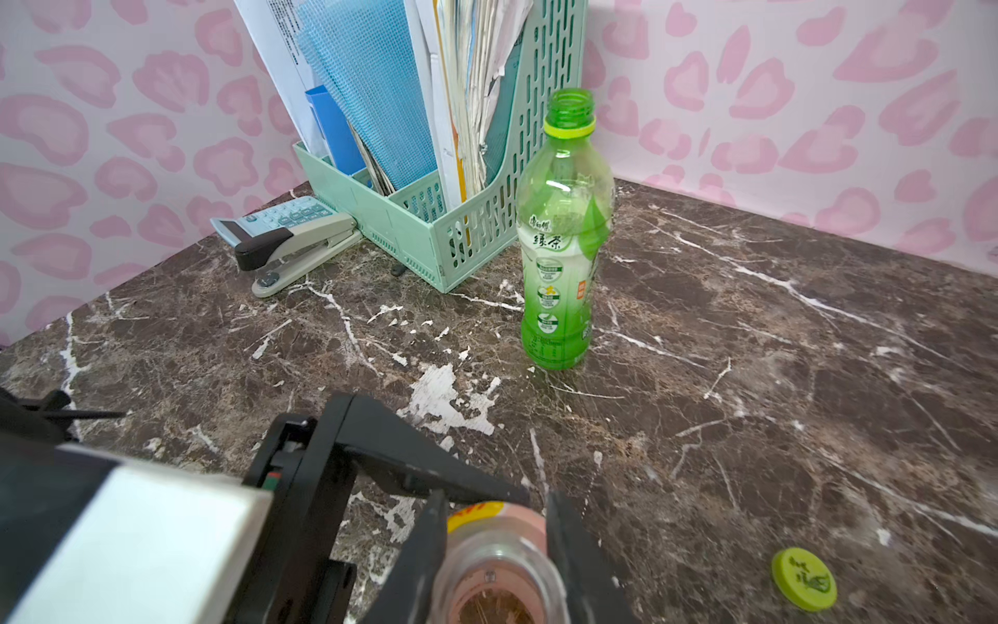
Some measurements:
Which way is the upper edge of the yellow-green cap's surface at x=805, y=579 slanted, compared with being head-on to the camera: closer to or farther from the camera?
farther from the camera
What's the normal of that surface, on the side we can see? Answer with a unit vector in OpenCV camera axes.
x=-0.07, y=-0.68, z=-0.73
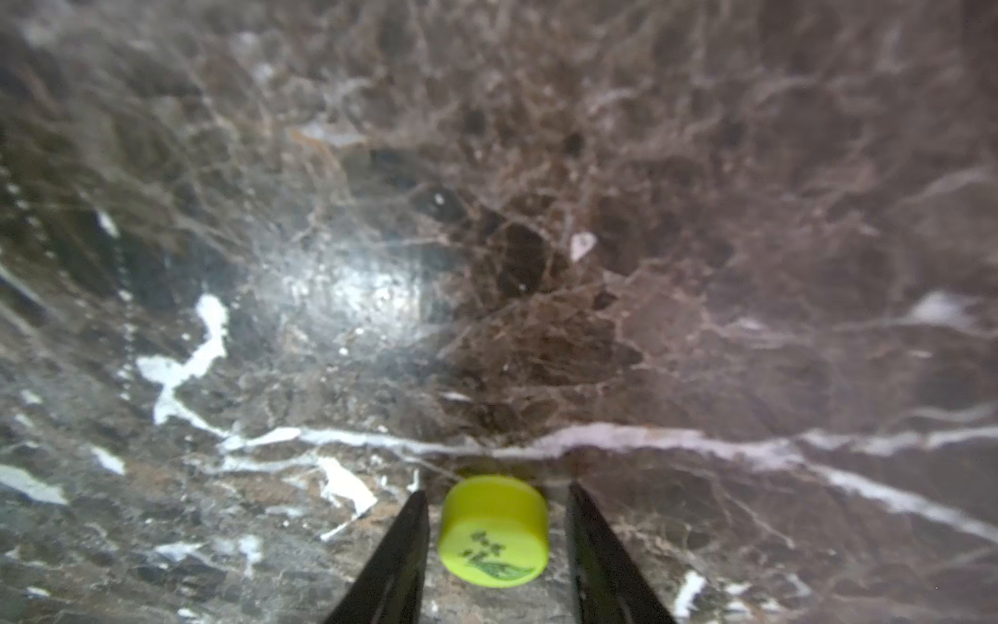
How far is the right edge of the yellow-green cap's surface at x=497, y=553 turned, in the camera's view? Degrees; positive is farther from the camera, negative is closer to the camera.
-4
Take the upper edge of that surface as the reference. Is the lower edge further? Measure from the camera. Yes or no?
yes
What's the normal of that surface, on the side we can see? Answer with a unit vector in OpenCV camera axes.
x=-0.03, y=0.40, z=-0.91
